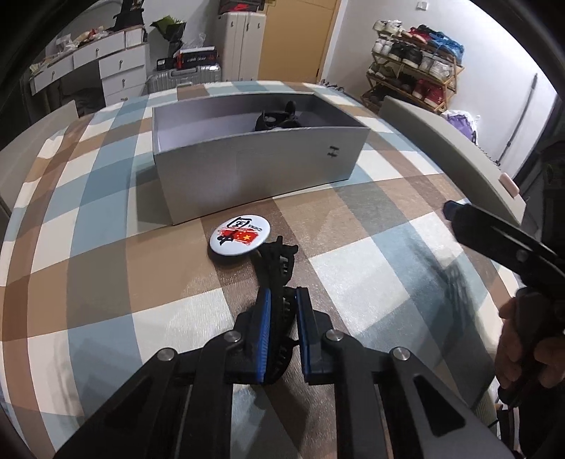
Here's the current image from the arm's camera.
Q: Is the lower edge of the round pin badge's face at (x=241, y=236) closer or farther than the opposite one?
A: Closer
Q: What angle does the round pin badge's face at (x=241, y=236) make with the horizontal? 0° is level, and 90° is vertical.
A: 13°
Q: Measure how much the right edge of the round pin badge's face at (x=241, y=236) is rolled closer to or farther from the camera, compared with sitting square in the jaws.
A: Closer to the camera by 4°
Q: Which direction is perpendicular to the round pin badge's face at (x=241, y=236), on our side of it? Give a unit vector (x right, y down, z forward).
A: (-0.05, -0.68, -0.73)
